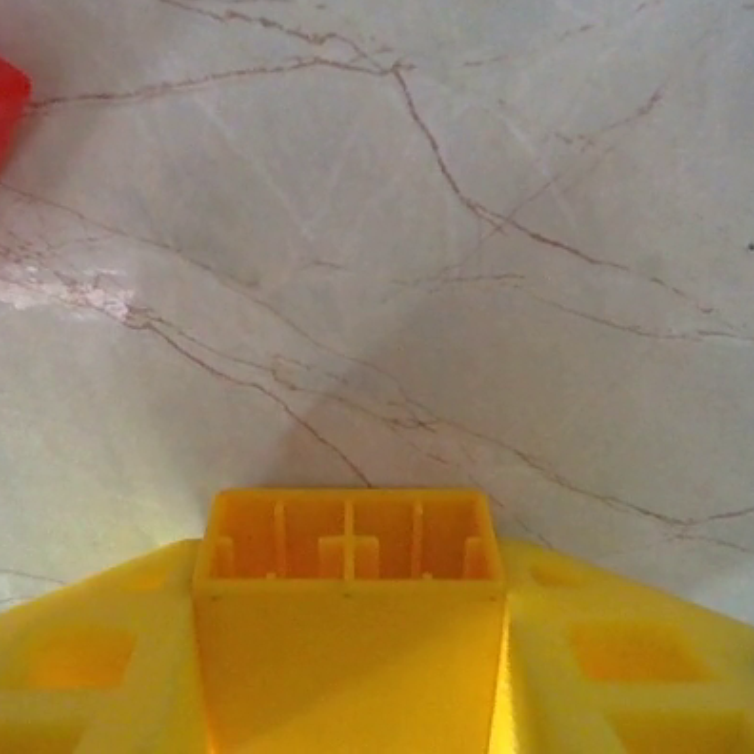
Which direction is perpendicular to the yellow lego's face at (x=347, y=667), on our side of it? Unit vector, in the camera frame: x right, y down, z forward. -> x=0.05, y=0.48, z=-0.88
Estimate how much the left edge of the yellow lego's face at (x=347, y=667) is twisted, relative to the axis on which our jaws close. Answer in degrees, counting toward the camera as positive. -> 0
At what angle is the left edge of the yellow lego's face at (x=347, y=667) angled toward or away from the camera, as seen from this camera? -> 1° toward
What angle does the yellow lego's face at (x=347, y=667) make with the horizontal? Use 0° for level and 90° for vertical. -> 4°
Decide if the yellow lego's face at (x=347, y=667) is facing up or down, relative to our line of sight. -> down
